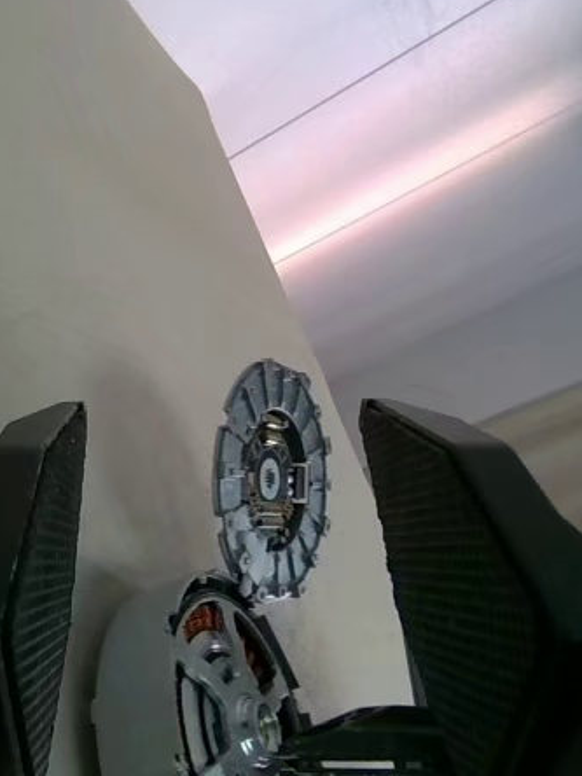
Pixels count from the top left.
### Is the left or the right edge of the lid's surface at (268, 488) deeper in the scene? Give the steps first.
Normal (right, down, forward): [0.89, -0.08, -0.45]
Result: The right edge.

